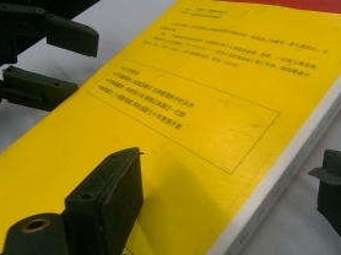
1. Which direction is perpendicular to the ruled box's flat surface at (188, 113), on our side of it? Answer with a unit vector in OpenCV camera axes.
[-0.37, -0.59, -0.72]
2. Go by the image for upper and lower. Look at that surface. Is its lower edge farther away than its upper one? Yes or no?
No
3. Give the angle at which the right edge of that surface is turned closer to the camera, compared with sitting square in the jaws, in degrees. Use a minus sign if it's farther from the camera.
16
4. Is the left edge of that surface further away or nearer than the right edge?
Further away
